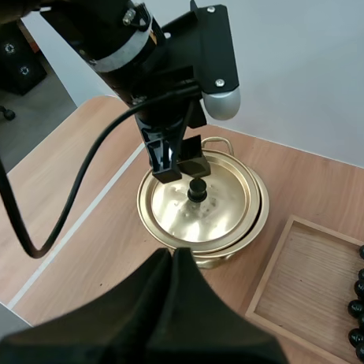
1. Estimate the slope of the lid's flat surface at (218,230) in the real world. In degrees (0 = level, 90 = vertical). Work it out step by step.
Normal (right, down, forward): (-0.18, -0.57, -0.80)
Up: (-0.19, -0.60, -0.78)
Result: 2°
